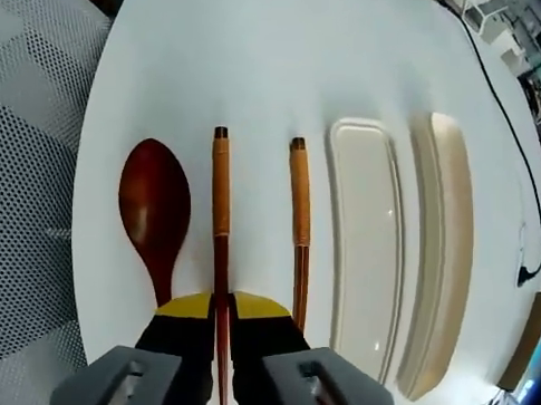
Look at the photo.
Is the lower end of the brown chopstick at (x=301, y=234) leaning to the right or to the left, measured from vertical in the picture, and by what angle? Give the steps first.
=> Ends: lower (x=297, y=330); upper (x=296, y=137)
Result: 0°.
